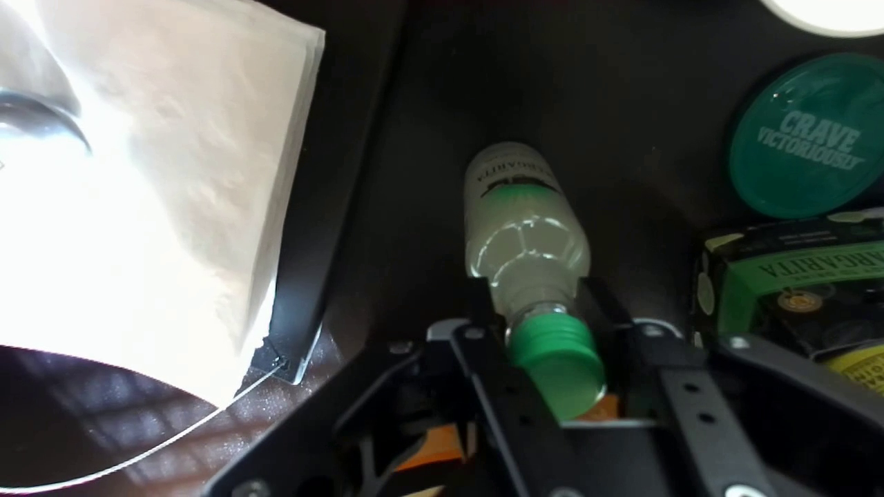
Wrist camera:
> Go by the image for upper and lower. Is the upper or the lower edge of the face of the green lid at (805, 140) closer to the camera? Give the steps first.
Normal (right, down, forward): (-0.01, 0.46, -0.89)
Result: Upper
